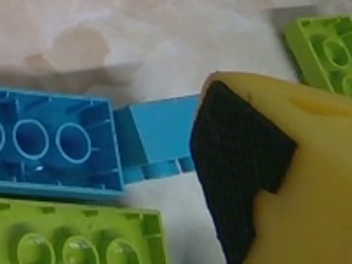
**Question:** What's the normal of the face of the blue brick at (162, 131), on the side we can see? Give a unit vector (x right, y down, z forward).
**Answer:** x=0.60, y=-0.23, z=-0.76

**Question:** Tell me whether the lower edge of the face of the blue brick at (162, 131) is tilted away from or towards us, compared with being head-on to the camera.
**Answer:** Towards us

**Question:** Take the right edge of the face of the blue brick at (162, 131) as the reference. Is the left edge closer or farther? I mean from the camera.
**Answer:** Closer

